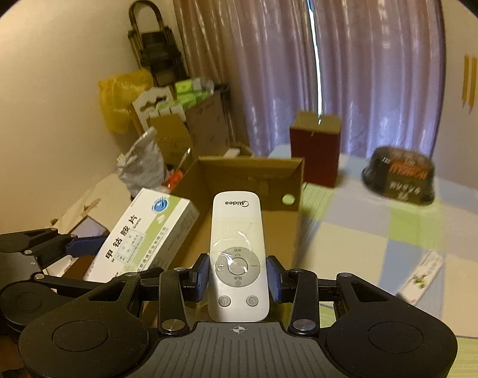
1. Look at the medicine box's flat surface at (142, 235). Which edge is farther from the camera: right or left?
Left.
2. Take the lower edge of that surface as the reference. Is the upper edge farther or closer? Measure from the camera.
Farther.
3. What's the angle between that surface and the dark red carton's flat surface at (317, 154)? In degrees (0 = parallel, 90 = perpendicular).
79°.
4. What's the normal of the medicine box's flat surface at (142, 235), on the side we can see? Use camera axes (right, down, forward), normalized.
(-0.21, -0.63, -0.74)
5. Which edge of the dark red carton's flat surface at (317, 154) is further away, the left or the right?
Left.
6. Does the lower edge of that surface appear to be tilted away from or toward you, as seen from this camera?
Away.
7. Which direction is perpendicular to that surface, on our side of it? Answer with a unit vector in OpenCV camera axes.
(-0.39, 0.63, -0.68)
